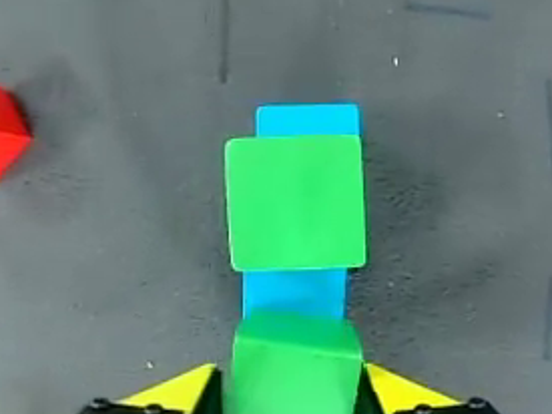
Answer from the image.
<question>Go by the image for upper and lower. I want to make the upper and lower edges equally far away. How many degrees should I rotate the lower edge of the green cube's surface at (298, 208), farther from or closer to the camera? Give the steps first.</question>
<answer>Normal (right, down, forward): [-0.09, 0.04, -1.00]
Result: Turn it 2 deg closer to the camera.</answer>
